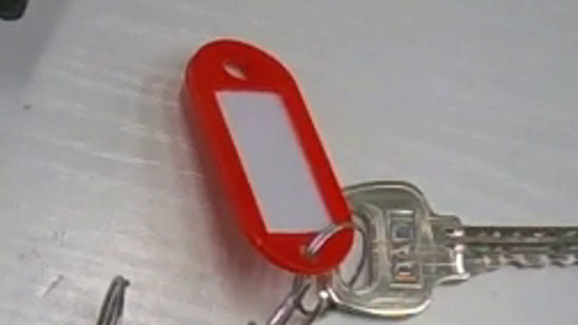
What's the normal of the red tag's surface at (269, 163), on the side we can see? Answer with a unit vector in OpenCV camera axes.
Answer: x=0.35, y=-0.55, z=-0.76
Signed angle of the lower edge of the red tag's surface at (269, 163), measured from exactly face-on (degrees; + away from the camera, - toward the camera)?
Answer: -36
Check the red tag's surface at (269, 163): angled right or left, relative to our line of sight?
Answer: Right
